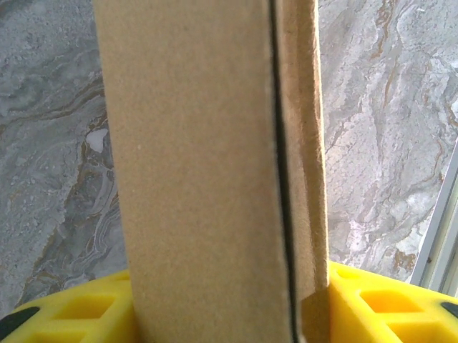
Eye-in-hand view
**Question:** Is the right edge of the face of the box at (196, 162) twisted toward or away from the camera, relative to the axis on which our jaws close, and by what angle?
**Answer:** toward the camera by 11°

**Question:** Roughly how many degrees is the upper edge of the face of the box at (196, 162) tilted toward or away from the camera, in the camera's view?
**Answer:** toward the camera by 6°

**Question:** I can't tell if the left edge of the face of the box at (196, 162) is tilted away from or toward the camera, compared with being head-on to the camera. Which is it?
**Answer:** away from the camera

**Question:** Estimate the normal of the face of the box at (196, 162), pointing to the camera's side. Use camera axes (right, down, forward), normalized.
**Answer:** [-0.22, 0.14, -0.97]

